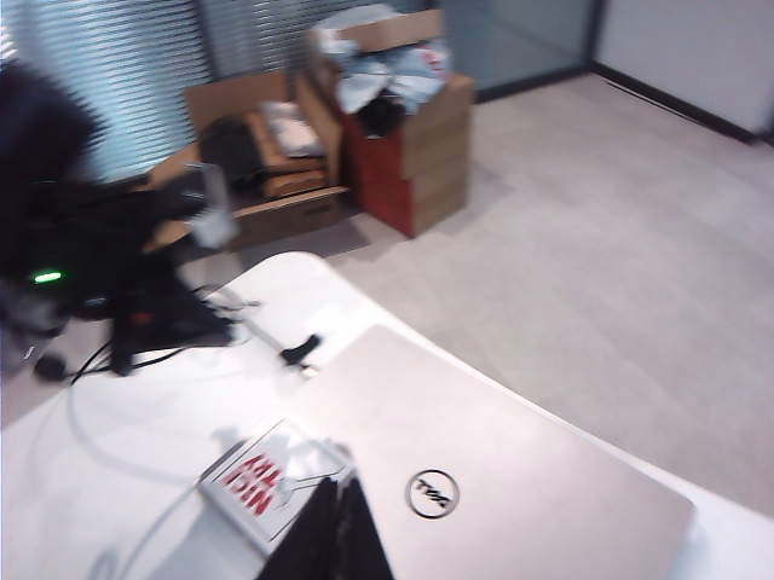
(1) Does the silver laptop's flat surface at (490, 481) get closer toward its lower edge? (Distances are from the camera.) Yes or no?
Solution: yes
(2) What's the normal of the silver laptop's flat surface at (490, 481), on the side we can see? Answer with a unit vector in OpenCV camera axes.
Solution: (-0.08, -0.74, -0.67)
